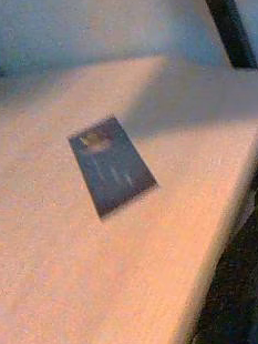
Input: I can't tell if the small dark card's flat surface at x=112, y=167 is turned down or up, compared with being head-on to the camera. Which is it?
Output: up
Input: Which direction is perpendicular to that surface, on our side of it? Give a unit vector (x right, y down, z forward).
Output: (-0.43, -0.74, -0.52)
